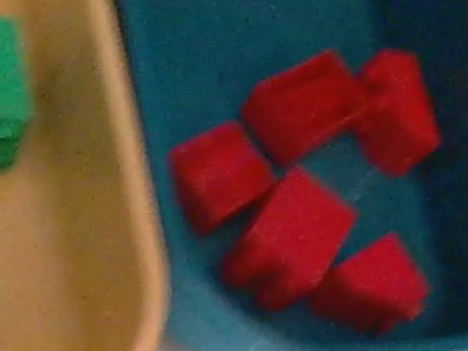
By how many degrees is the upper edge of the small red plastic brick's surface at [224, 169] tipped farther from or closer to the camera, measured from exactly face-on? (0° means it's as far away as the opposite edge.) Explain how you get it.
Normal (right, down, forward): (0.33, -0.42, -0.85)
Result: farther from the camera by 27 degrees

